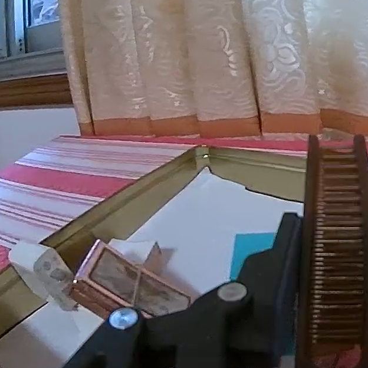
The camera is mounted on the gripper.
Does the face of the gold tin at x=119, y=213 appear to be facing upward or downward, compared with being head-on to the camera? Down.
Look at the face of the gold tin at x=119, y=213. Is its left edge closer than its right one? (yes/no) Yes.
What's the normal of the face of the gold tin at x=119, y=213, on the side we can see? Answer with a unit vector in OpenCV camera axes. x=0.77, y=0.14, z=-0.63
